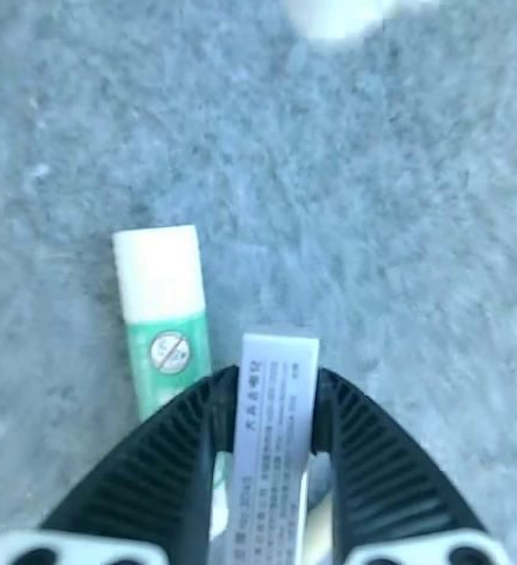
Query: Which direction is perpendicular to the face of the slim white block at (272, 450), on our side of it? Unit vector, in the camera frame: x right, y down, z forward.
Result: [-0.05, 0.04, -1.00]
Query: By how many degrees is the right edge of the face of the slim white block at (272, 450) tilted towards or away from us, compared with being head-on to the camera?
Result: towards us by 1 degree
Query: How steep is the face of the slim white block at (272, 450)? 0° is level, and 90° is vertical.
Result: 7 degrees
